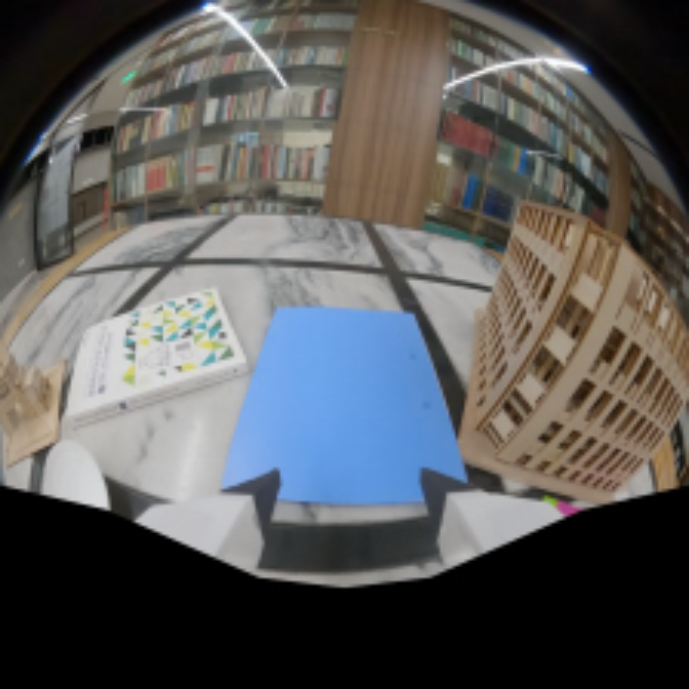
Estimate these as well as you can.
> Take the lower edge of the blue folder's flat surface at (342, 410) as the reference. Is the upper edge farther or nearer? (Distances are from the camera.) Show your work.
Normal (right, down, forward): [0.12, -0.78, -0.61]
Result: Farther
